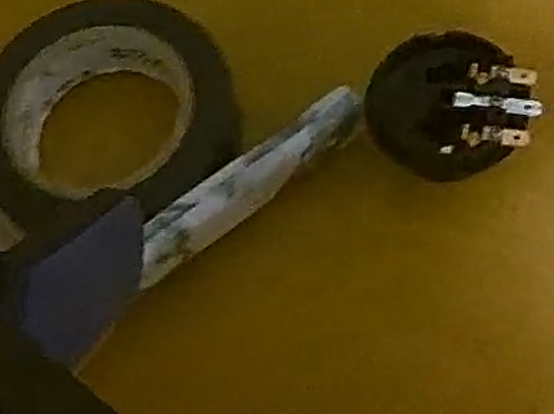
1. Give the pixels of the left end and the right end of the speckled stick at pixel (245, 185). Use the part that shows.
(129, 272) and (360, 96)
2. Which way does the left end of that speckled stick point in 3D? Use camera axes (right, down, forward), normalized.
x=-0.76, y=0.60, z=-0.25
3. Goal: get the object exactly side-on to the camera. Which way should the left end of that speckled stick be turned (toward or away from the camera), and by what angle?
turn it away from the camera by 14 degrees
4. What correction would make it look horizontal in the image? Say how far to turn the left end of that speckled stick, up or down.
turn it up by 37 degrees
